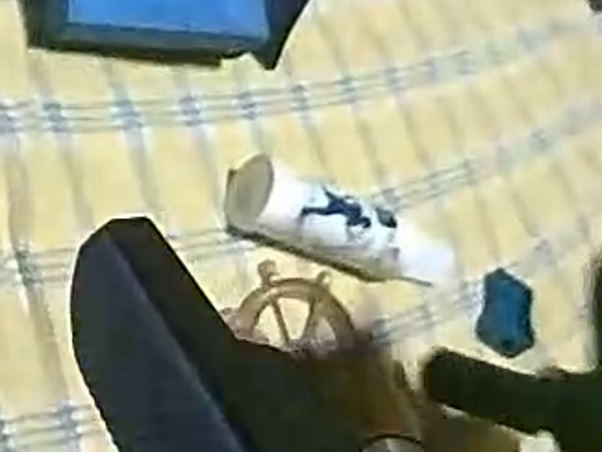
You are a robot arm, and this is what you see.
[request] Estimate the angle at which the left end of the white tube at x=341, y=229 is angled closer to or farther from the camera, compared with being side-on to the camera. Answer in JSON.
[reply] {"direction": "closer", "degrees": 42}
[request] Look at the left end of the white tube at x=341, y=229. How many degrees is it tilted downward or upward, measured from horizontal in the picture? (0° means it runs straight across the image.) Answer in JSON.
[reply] {"direction": "up", "degrees": 19}
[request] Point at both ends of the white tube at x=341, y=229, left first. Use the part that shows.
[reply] x=224, y=189 and x=457, y=268
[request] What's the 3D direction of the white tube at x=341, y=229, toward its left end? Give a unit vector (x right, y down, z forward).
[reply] x=-0.74, y=-0.25, z=-0.63
